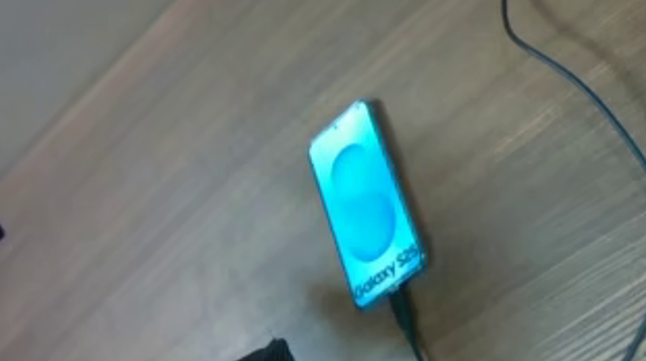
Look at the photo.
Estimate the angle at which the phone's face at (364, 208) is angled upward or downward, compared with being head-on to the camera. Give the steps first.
Normal (right, down, forward): [-0.77, -0.17, -0.62]
Result: 11° up.
